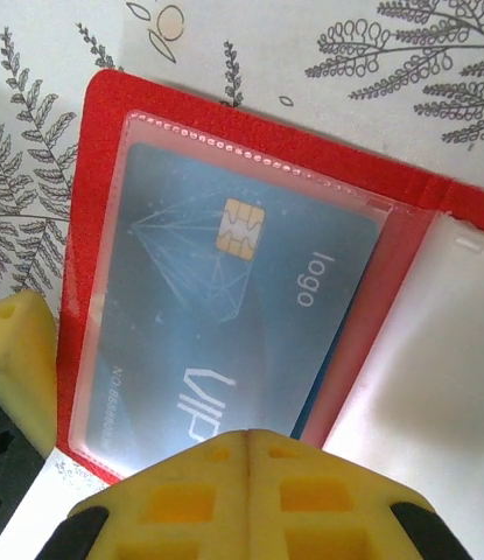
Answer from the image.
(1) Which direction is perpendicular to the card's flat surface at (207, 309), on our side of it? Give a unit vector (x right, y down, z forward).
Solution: x=-0.40, y=0.22, z=-0.89
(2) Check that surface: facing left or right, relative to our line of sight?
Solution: left
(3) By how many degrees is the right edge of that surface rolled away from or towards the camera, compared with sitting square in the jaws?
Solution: 24 degrees towards the camera
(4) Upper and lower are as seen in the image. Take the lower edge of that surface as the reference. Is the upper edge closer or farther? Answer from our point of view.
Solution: closer
